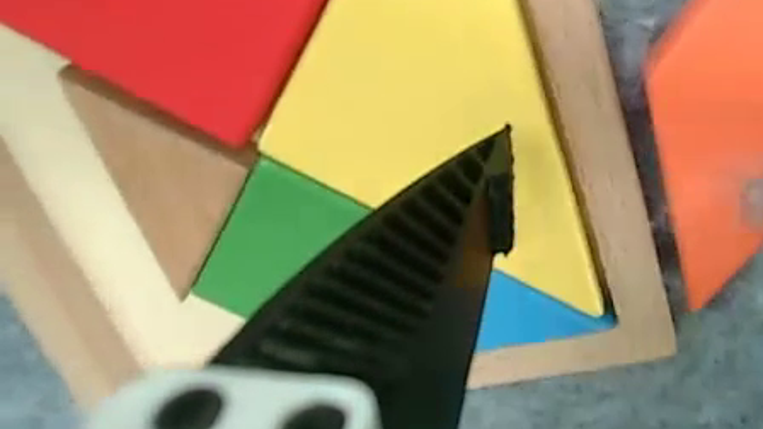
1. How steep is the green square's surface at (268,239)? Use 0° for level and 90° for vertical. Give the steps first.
Normal (right, down, forward): (-0.28, 0.57, -0.77)
Up: (-0.22, 0.57, -0.79)
Result: 4°
